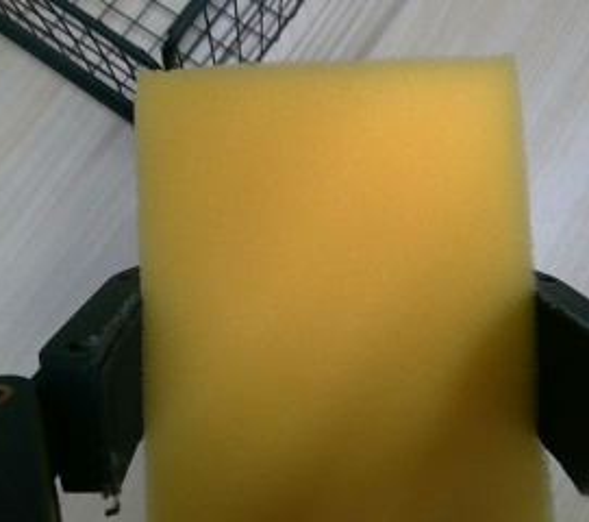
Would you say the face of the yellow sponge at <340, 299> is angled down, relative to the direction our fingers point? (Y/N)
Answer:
N
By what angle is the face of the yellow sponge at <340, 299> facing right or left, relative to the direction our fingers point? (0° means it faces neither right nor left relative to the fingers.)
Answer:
right by 2 deg
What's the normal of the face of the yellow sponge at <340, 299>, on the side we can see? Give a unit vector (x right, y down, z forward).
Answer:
x=0.04, y=0.00, z=-1.00
